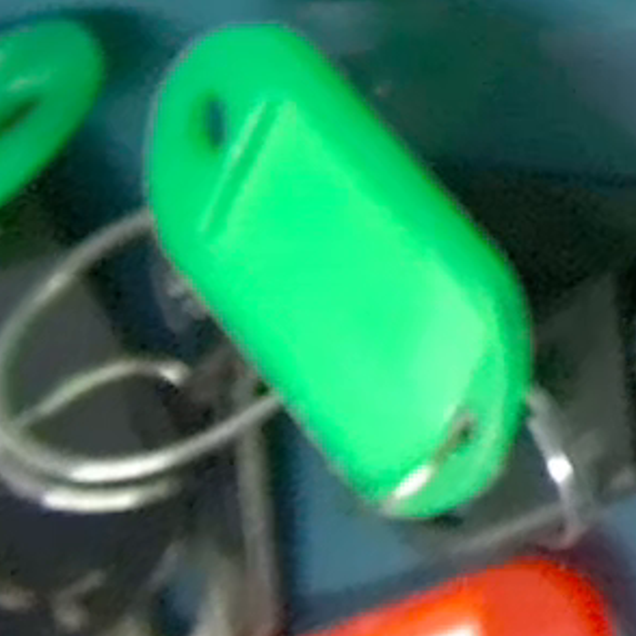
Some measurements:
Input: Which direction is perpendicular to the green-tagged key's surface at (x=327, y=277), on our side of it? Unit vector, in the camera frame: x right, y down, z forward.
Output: (-0.68, 0.13, -0.73)
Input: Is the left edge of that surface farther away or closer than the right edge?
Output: Farther away.
